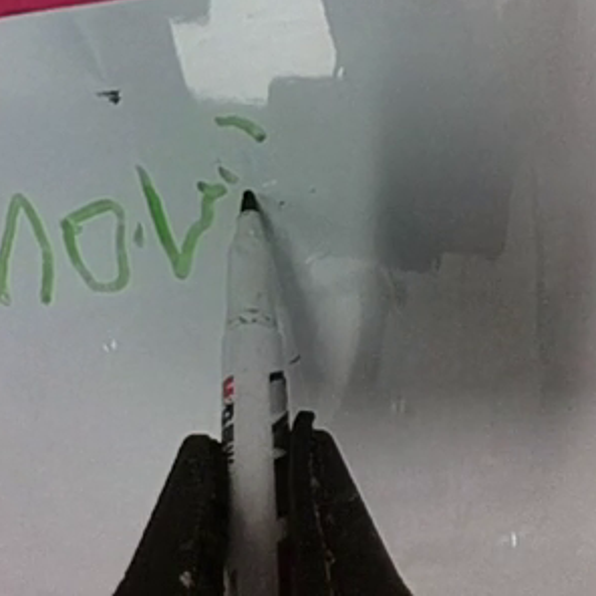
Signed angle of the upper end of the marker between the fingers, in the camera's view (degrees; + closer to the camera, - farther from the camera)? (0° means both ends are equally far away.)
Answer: -51
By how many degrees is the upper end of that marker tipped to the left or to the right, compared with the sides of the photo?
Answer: Left by 1°.
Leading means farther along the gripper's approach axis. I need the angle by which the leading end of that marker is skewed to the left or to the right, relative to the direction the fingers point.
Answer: Left by 1°.
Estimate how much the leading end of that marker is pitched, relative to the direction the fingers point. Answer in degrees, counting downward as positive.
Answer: 5
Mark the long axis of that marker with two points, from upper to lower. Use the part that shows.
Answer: (250, 192) and (259, 595)
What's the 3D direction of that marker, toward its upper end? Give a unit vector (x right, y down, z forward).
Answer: (-0.07, -0.60, 0.80)
